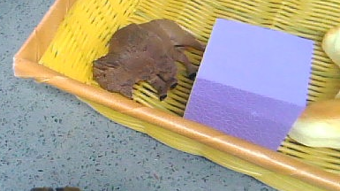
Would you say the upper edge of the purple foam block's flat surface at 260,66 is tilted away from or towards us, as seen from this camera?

Away.

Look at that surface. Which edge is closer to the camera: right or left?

Left.

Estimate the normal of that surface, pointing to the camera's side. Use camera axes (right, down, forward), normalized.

x=0.16, y=-0.64, z=-0.75

